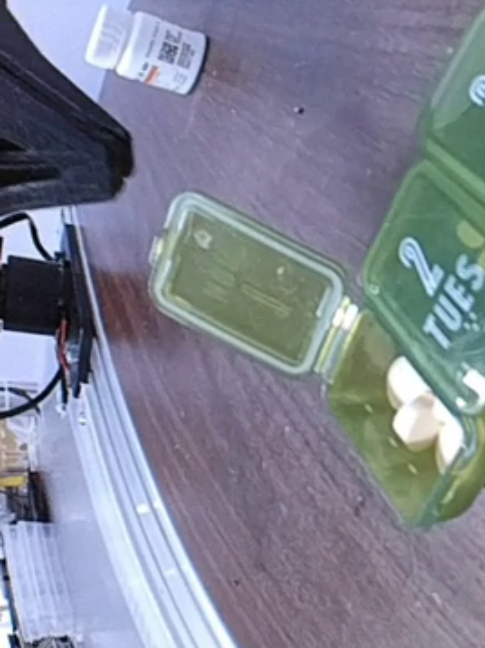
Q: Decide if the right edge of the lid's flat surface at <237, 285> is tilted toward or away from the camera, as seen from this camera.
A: Toward
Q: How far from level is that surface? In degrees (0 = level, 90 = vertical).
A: 53°
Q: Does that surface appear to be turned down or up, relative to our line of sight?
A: Down
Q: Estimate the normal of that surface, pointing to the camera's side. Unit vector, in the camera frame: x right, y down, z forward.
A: [-0.28, 0.37, -0.88]
